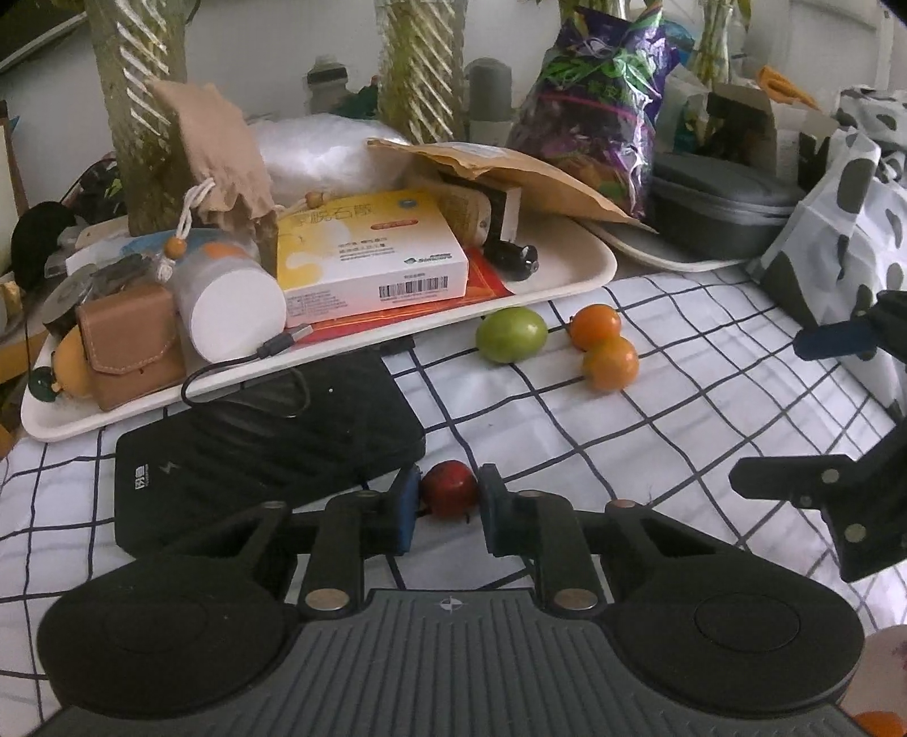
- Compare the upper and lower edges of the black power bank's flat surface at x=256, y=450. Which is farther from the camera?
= the upper edge
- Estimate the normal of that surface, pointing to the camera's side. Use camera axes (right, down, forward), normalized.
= (0.10, -0.68, -0.72)
